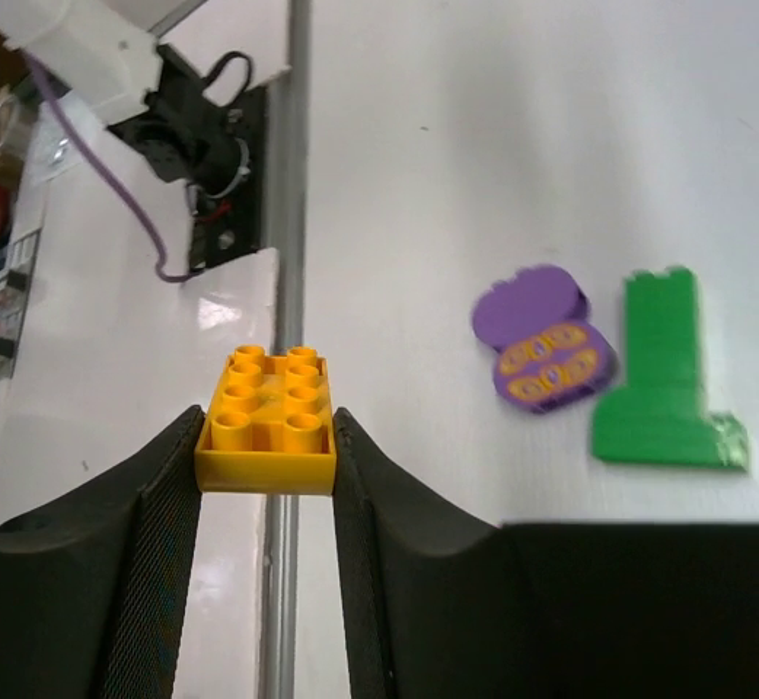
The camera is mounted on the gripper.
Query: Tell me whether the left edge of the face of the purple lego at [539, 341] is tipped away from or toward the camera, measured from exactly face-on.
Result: away
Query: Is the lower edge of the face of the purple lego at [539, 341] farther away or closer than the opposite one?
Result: closer
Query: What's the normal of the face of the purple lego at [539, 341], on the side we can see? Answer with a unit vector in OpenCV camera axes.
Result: x=-0.51, y=-0.27, z=-0.82
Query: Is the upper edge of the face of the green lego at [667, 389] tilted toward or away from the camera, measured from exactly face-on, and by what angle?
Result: 13 degrees away
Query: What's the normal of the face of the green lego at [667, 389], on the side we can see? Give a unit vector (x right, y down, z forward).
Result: x=-0.52, y=-0.27, z=-0.81
